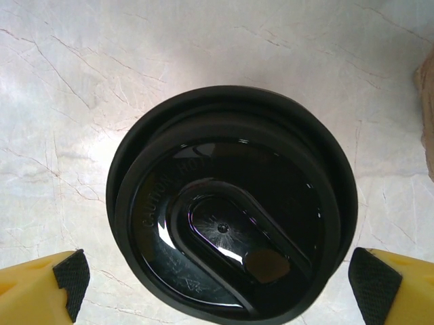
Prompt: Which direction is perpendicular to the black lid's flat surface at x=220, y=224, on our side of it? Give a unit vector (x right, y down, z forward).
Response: (-0.14, 0.28, -0.95)

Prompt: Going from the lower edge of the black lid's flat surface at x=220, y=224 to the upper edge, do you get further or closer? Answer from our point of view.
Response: closer

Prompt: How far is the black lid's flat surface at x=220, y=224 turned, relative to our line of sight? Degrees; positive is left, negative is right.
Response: 9

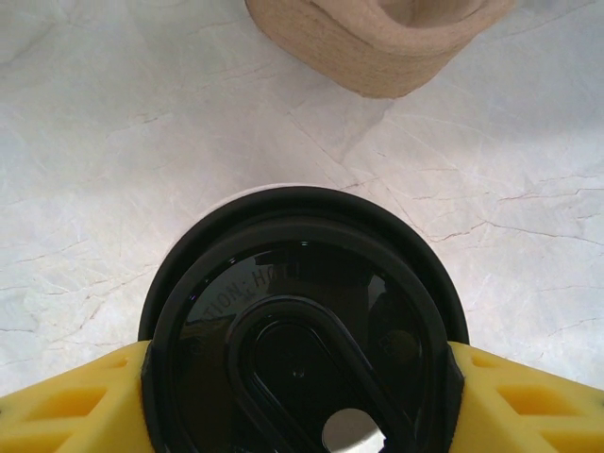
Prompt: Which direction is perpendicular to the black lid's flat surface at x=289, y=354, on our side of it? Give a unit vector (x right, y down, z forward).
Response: (0.00, 0.00, -1.00)

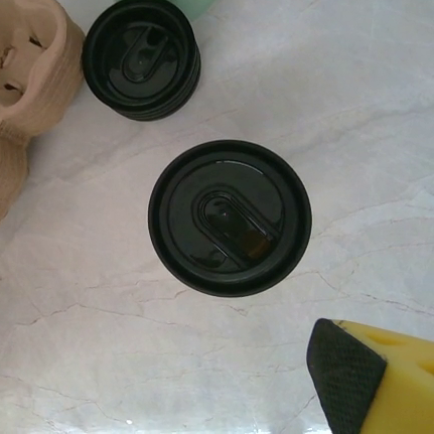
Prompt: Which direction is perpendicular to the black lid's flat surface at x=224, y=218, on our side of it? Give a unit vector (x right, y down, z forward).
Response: (-0.02, -0.04, -1.00)

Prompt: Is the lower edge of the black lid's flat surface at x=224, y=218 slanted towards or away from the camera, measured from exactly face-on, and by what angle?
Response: 2° towards

